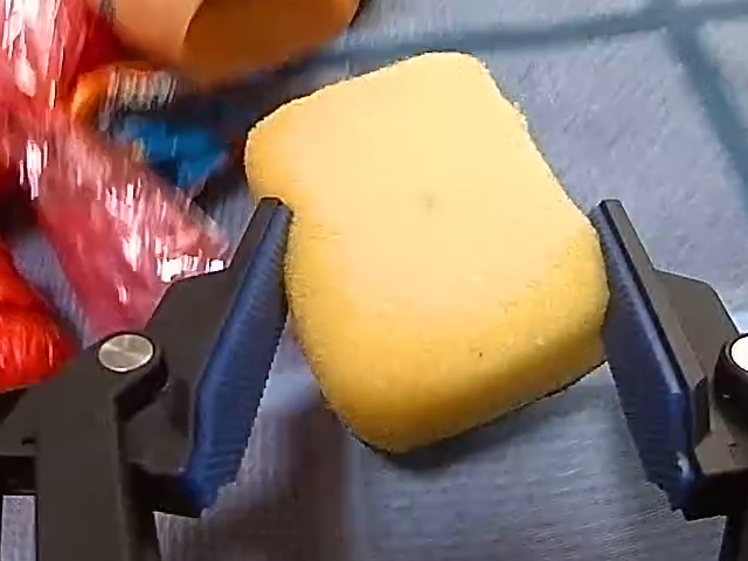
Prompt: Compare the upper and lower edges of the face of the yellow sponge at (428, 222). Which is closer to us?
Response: The lower edge

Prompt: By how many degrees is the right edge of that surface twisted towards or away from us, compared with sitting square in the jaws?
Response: 5° towards us

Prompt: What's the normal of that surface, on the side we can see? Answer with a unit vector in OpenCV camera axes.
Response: [-0.16, -0.46, -0.88]

